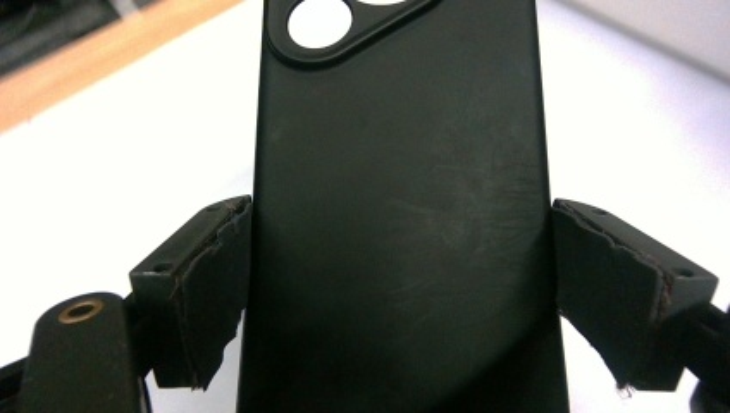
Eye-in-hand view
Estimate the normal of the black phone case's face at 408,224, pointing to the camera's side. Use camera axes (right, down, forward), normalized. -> [-0.03, -0.17, -0.98]
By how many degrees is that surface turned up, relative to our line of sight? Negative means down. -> 7
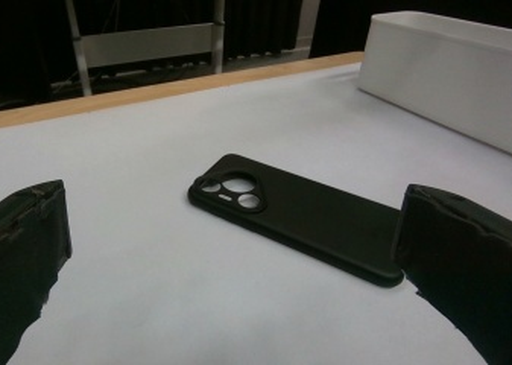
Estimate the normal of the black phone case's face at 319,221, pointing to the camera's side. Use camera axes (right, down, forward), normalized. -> [0.12, -0.79, -0.61]
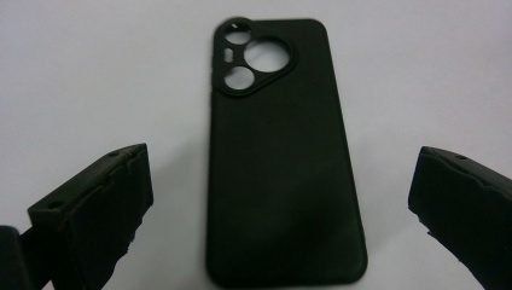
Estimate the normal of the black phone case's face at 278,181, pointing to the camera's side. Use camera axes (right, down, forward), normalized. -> [-0.03, -0.34, -0.94]
